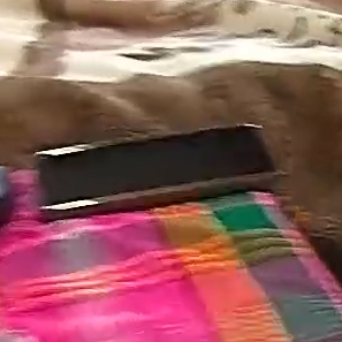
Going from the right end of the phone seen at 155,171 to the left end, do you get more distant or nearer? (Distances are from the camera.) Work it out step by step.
Ends: left 36,192; right 275,154
Axis, right to left (right, down, forward): (-0.98, 0.13, -0.16)
Result: Nearer
